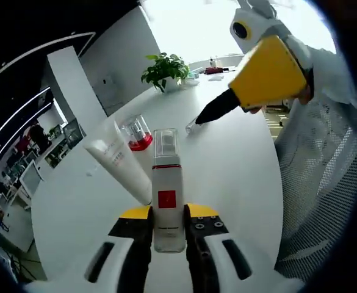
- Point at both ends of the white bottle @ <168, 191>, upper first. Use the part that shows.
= <166, 129> and <169, 252>
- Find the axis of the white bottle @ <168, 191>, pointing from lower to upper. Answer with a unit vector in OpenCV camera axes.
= (-0.06, -0.92, 0.38)
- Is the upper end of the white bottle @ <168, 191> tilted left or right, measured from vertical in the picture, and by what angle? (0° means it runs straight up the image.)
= left by 1°
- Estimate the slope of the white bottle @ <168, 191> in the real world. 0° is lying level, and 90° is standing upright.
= 30°
